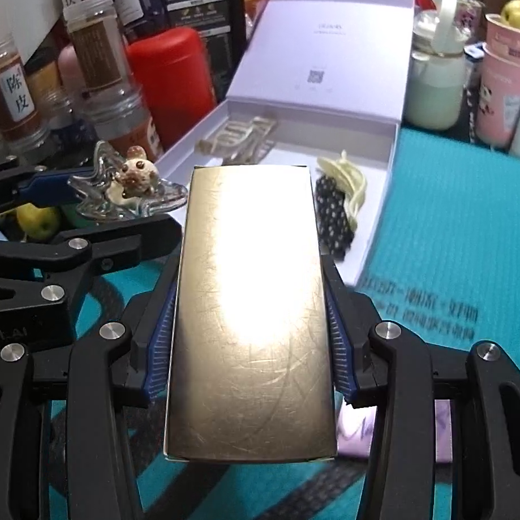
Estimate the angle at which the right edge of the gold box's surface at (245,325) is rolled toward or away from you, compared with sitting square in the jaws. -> toward me by 4°
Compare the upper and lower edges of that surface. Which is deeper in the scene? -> the upper edge
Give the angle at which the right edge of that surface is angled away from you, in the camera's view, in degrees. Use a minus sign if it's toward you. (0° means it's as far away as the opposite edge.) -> -4
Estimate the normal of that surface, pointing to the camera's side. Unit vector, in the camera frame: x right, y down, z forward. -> [-0.04, -0.45, -0.89]
